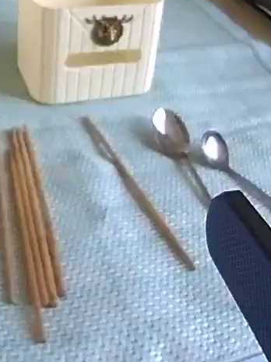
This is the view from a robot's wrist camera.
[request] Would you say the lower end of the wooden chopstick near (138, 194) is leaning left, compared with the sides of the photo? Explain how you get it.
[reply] Ends: lower (193, 270); upper (83, 117)
Result: No.
